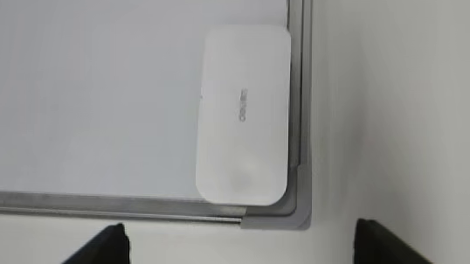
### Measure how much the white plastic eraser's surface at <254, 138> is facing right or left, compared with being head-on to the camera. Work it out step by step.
Normal (right, down, forward): [-0.19, -0.36, -0.91]
Result: Left by 9 deg

